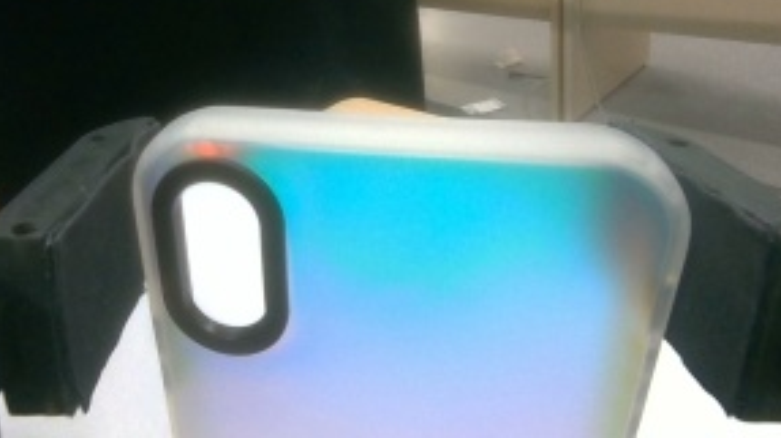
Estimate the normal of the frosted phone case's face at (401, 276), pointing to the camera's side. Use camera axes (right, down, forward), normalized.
(0.01, 0.48, -0.88)

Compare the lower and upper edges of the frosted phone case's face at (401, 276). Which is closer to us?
the upper edge

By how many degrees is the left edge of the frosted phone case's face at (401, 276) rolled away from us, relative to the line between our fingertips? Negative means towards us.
5

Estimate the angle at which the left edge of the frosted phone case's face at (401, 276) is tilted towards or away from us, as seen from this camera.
towards us by 2 degrees

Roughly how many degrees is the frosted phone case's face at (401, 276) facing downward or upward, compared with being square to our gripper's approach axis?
downward by 1 degree

